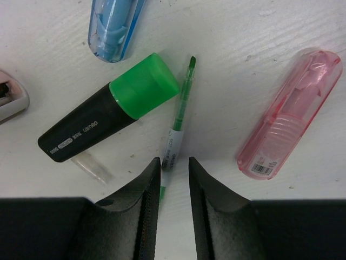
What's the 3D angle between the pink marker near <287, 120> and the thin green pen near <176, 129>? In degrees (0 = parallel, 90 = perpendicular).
9 degrees
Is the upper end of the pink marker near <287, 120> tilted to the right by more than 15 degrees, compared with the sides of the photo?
yes
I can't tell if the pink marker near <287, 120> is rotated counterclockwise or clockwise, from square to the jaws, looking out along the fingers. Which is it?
clockwise
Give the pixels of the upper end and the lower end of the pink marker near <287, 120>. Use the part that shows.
<329, 51> and <252, 178>
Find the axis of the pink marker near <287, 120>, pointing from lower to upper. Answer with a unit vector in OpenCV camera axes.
x=0.34, y=-0.86, z=-0.37
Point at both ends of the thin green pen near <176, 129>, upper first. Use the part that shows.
<194, 56> and <159, 201>
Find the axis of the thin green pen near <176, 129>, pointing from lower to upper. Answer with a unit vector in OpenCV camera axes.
x=0.20, y=-0.89, z=-0.41
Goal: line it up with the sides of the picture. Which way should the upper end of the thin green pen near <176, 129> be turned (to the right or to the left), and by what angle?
turn it to the left by 13 degrees
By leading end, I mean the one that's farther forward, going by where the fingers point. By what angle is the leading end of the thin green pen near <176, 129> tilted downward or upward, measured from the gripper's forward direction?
upward by 65 degrees
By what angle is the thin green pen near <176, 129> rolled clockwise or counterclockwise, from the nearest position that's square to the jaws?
clockwise by 13 degrees
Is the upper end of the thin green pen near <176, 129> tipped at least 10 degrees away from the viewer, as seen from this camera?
no
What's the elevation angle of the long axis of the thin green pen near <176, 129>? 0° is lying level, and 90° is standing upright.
3 degrees
